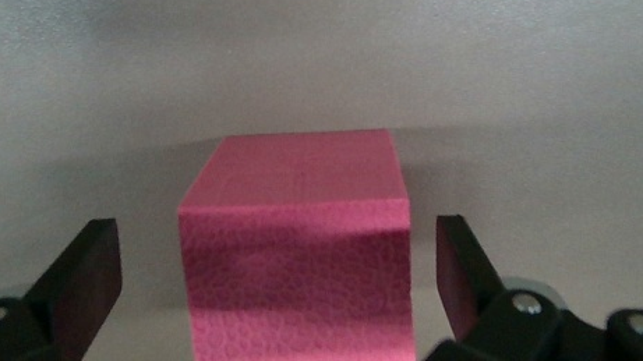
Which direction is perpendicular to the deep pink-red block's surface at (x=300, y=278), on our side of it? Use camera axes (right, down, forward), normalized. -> [-0.04, 0.34, -0.94]
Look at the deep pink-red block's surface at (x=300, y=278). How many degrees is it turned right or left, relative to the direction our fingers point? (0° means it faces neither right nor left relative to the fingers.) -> 3 deg left
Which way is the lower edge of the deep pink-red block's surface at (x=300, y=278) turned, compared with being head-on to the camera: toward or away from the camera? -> away
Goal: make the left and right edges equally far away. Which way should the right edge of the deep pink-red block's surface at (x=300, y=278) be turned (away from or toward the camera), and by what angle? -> turn it 5 deg away from the camera
